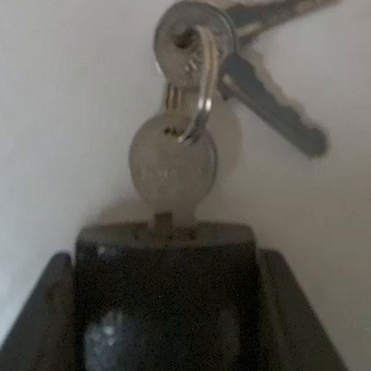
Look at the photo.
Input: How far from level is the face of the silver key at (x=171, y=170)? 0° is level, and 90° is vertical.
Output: 1 degree
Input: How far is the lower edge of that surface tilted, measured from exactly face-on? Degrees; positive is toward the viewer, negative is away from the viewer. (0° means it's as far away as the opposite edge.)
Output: -10
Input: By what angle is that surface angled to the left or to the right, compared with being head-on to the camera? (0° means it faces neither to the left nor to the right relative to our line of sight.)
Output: to the right by 1 degree
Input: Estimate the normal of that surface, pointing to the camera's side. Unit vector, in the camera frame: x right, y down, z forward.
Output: (0.05, 0.20, -0.98)
